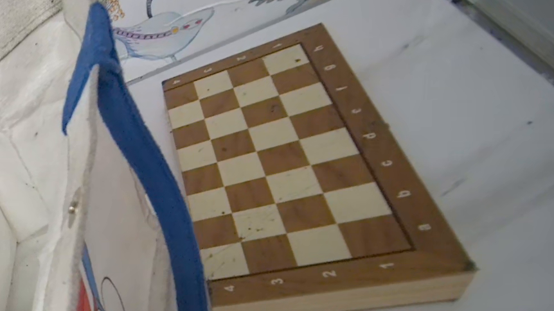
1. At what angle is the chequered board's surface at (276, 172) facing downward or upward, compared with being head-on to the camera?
up by 42 degrees
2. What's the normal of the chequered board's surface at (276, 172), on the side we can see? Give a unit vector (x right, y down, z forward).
(-0.04, -0.69, -0.72)
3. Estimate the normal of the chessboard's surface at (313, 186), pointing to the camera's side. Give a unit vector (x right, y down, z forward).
(-0.03, -0.69, -0.72)
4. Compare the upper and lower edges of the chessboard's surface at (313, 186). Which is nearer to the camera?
lower
